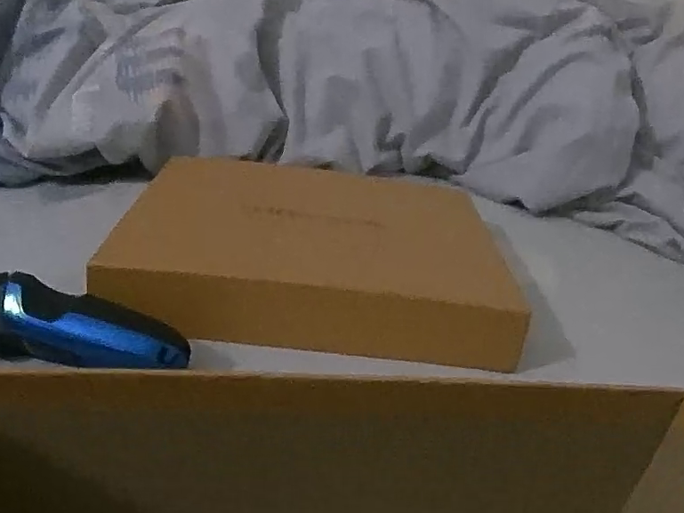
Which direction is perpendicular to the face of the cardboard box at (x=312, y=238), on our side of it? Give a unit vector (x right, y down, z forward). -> [0.13, -0.90, -0.42]
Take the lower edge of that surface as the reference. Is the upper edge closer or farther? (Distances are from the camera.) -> farther
